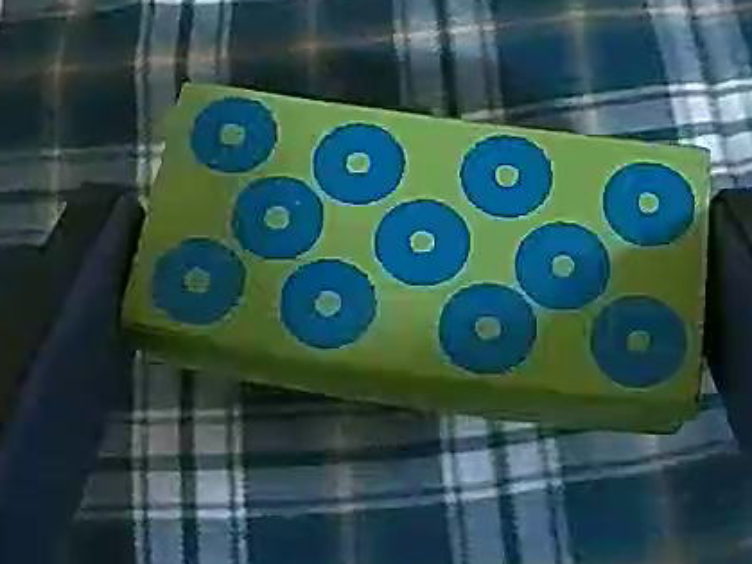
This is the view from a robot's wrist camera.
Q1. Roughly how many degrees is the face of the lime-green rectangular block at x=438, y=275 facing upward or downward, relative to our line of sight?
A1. 19 degrees up

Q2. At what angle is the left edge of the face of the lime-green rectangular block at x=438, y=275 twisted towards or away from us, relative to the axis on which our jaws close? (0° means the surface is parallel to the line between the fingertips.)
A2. 1 degree away

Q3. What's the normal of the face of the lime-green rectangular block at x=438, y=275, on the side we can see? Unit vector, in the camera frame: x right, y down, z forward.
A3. [-0.03, -0.31, -0.95]

